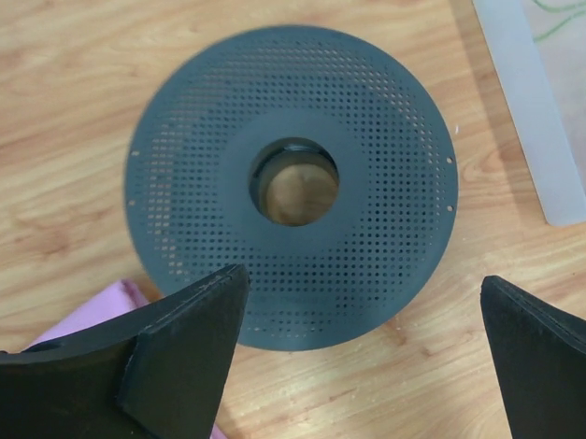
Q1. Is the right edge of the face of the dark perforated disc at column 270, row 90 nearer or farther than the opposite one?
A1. nearer

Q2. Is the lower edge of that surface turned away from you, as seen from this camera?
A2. nope

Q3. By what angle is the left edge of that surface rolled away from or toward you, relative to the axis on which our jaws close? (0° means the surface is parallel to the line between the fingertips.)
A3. toward me by 3 degrees

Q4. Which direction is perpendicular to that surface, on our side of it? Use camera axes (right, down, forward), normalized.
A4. x=-0.12, y=-0.13, z=-0.98

